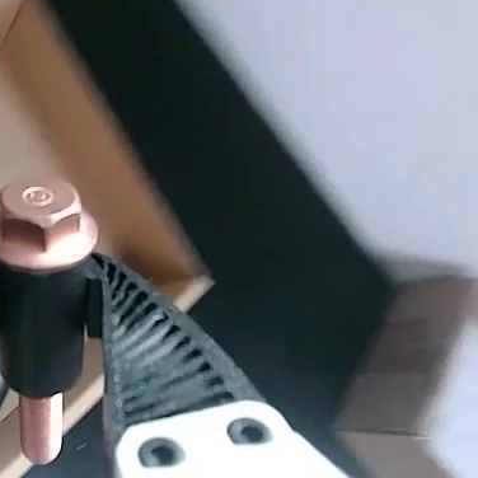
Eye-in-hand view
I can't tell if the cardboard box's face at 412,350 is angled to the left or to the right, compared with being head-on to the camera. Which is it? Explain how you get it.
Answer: Normal (right, down, forward): [-0.56, -0.72, -0.41]
Result: left
